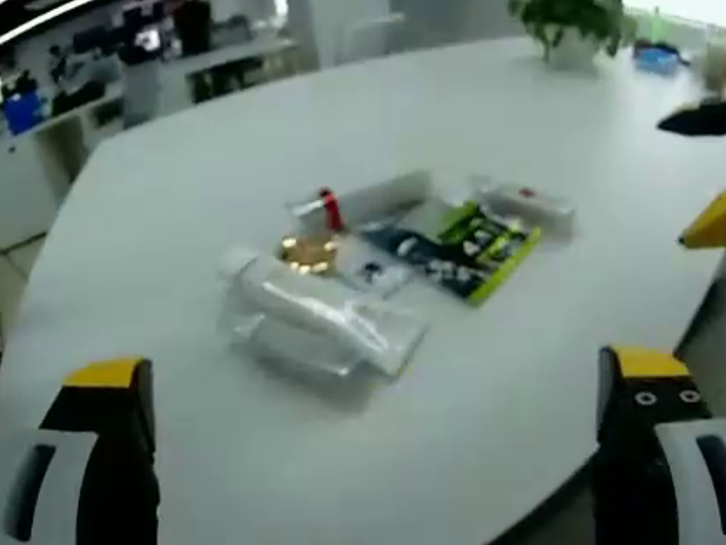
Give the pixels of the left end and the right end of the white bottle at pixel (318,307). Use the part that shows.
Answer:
(221,262) and (418,346)
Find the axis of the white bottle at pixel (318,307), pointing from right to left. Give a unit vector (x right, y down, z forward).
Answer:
x=-0.89, y=-0.31, z=0.35
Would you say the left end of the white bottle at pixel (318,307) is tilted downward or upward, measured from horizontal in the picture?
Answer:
upward
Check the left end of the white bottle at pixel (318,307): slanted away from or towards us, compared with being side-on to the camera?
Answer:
away from us
